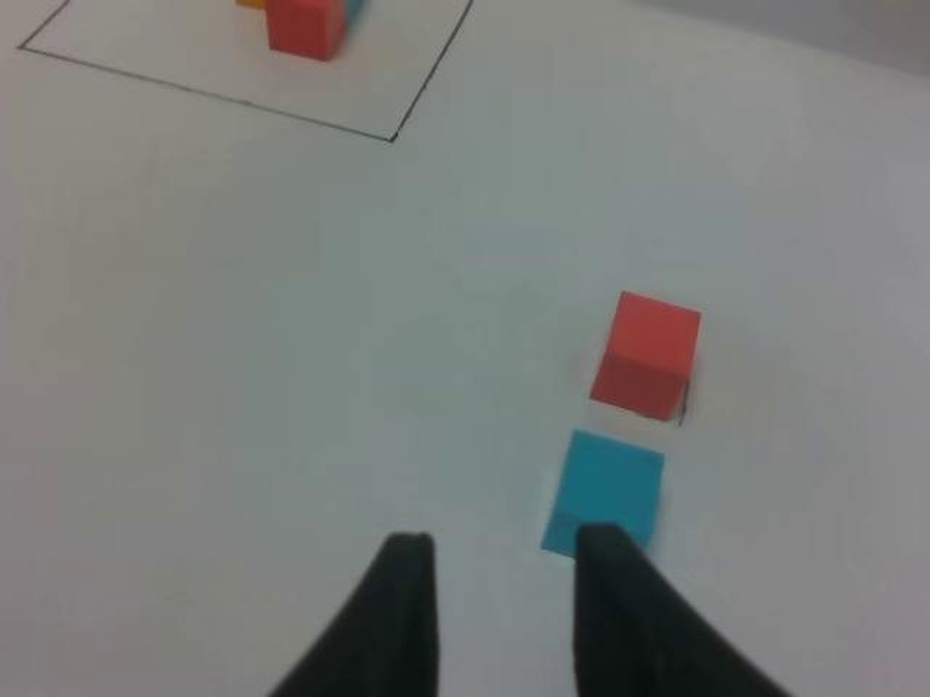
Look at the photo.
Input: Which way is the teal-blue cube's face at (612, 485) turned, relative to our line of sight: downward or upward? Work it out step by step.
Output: Normal (right, down, forward): x=0.09, y=-0.59, z=-0.80
Result: Up
